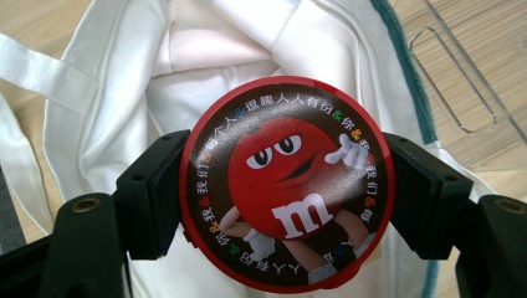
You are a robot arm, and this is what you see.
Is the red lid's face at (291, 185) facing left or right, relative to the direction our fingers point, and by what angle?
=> 0 degrees
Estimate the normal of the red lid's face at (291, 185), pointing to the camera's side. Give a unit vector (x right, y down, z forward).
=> (0.00, -0.05, -1.00)
